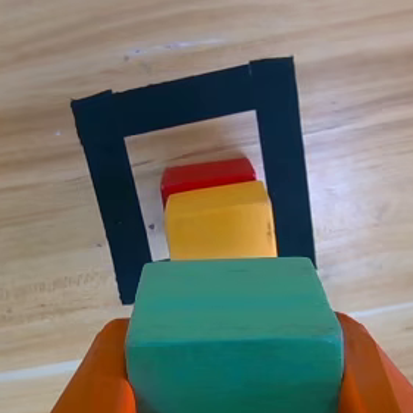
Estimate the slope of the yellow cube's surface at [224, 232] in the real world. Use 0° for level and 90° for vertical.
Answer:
5 deg
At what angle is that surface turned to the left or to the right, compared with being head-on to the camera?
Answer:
2 deg left
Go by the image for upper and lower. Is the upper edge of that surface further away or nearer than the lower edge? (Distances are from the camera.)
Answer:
Nearer
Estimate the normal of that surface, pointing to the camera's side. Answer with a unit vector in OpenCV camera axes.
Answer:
x=-0.06, y=0.22, z=-0.97
